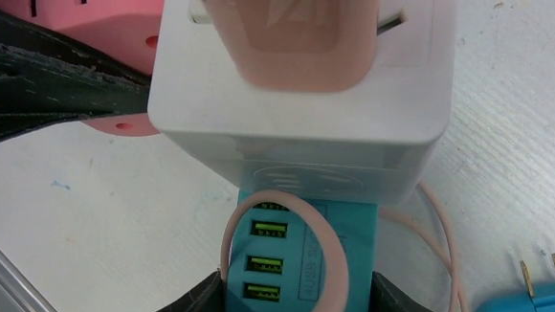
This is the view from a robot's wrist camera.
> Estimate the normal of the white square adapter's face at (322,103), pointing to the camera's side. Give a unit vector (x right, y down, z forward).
x=-0.22, y=-0.23, z=-0.95
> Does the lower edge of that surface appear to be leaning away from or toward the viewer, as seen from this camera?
Toward the viewer.
